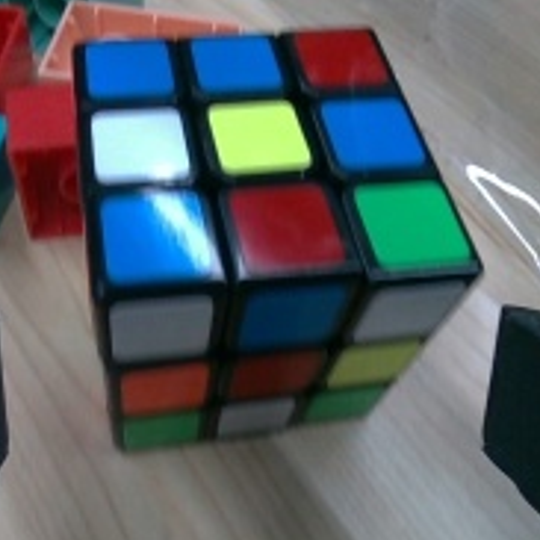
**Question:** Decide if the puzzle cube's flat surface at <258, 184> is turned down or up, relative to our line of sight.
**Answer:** Up.

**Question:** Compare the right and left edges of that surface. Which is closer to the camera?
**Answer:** Left.

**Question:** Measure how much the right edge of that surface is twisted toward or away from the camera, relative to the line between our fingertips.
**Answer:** Away by 3°.

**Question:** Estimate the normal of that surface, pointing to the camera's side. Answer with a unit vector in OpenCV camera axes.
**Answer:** (0.16, -0.55, -0.82)

